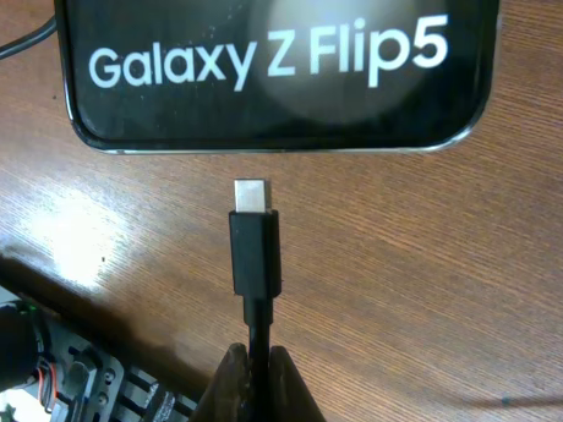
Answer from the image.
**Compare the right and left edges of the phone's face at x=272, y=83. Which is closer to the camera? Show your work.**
Normal (right, down, forward): [-0.21, 0.21, -0.96]
Result: Right.

